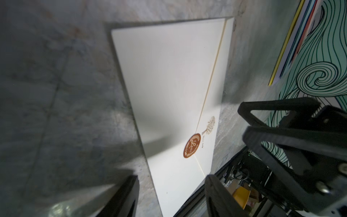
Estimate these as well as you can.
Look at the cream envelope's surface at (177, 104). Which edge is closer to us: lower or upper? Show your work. Normal (right, down, forward): [0.66, 0.37, -0.66]
Result: upper
